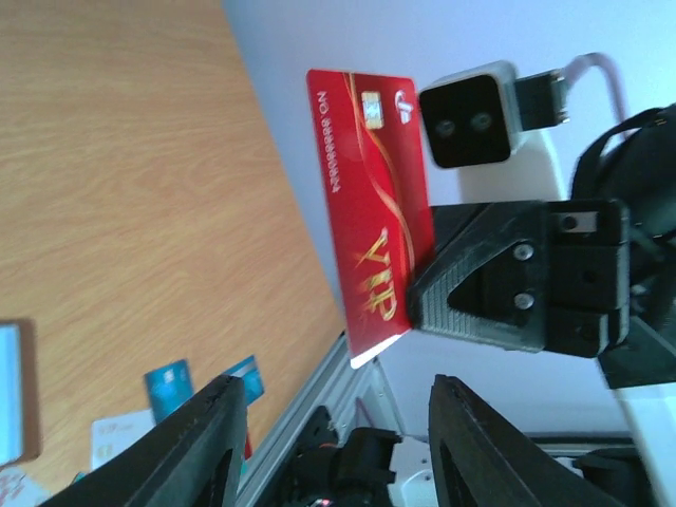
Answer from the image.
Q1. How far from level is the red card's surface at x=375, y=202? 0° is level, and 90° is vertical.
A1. 20 deg.

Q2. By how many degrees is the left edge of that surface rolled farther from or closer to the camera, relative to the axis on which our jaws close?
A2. 47 deg closer.

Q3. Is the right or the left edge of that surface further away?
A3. Right.

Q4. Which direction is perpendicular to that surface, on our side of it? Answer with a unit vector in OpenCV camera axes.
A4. x=0.72, y=0.03, z=-0.69

